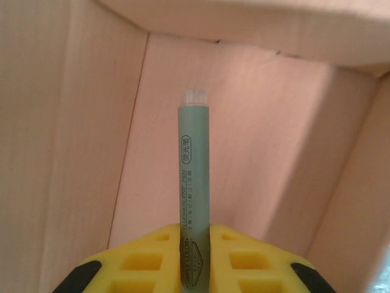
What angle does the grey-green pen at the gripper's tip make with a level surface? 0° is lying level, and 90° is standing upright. 7 degrees
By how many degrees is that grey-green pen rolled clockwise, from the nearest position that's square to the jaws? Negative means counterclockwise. 1
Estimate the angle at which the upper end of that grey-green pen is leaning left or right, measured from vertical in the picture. 0 degrees
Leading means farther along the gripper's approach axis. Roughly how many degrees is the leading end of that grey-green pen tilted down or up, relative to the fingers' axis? up by 65 degrees
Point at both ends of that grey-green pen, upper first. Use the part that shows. x=195, y=90 and x=194, y=292
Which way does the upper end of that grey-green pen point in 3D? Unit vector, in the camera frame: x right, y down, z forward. [0.00, -1.00, -0.01]
